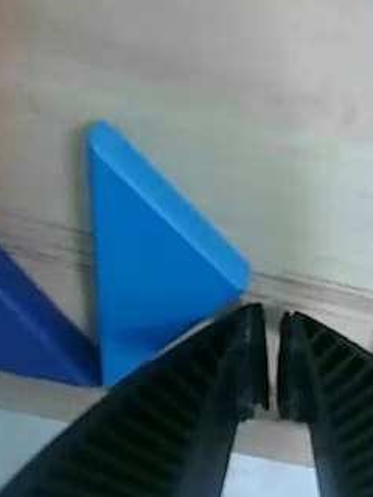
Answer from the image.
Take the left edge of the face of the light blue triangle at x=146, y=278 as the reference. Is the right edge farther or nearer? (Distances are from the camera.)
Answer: Nearer.
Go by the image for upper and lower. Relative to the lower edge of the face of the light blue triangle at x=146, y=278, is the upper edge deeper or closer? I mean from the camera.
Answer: Closer.
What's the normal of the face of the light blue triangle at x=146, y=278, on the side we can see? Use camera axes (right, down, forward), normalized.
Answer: [-0.19, 0.51, -0.84]
